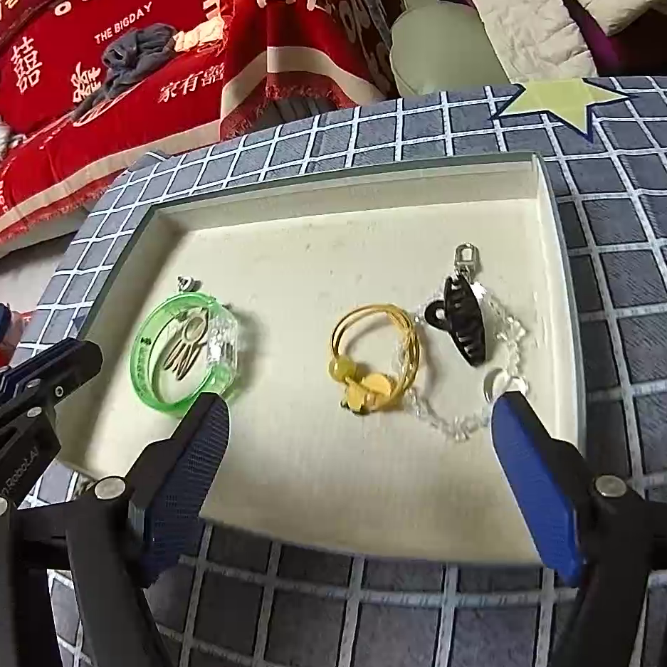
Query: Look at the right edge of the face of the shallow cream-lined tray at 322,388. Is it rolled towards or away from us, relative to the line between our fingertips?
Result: towards
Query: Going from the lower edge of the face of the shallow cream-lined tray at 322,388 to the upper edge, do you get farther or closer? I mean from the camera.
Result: farther
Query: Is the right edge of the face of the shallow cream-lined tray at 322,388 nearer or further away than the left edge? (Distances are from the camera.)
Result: nearer
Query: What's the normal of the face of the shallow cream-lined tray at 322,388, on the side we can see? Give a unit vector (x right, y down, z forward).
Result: [-0.32, -0.52, -0.79]
